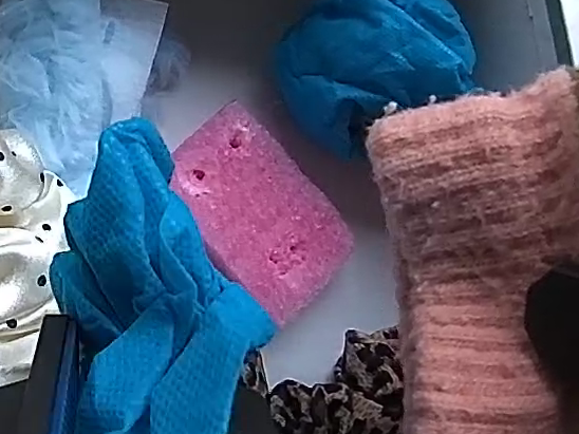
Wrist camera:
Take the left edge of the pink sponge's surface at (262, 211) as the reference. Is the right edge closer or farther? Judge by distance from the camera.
farther
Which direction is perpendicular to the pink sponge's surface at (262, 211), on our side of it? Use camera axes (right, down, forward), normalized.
[0.37, -0.12, -0.92]
